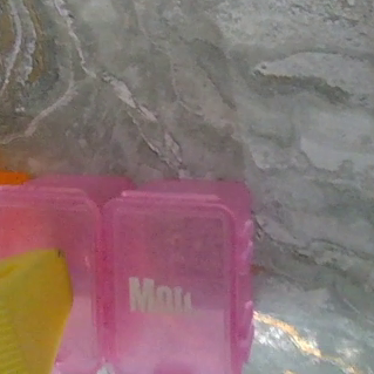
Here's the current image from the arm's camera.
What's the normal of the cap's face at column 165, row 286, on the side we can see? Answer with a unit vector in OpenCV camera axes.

[-0.27, 0.25, -0.93]

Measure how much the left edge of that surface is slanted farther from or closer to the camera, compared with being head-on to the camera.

farther from the camera by 20°

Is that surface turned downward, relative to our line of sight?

yes

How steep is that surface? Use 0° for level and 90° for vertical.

1°

